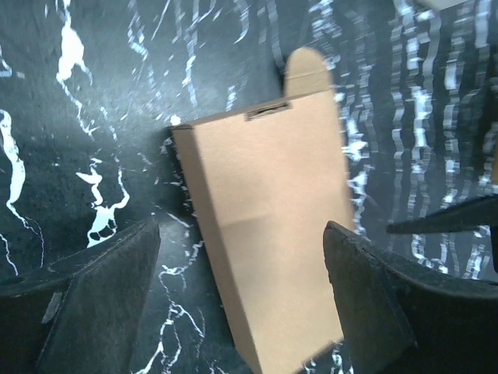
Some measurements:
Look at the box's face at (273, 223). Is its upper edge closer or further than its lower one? closer
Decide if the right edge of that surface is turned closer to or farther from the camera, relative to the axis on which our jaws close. farther from the camera
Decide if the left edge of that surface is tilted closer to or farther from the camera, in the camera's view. closer to the camera
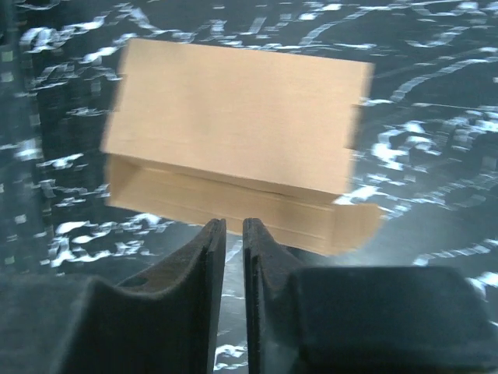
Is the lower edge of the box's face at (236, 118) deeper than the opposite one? no
